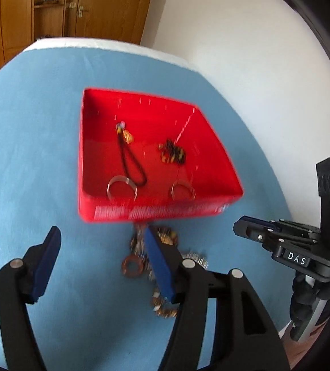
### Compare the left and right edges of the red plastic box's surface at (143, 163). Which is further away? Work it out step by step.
Normal (right, down, forward): x=0.42, y=-0.50, z=-0.76
Result: the right edge

